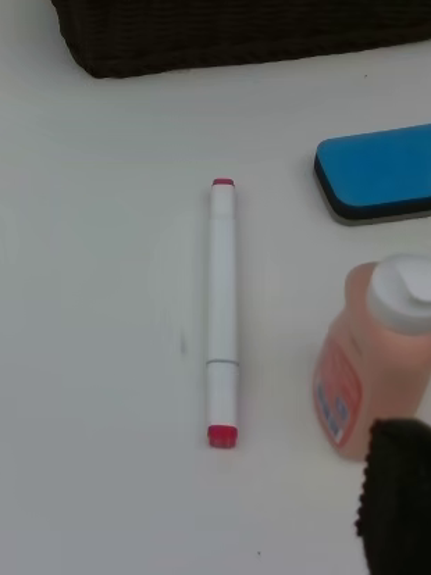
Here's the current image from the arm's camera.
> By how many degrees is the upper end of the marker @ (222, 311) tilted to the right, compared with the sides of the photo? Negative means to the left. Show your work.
Ends: upper (223, 179); lower (222, 447)
Result: 0
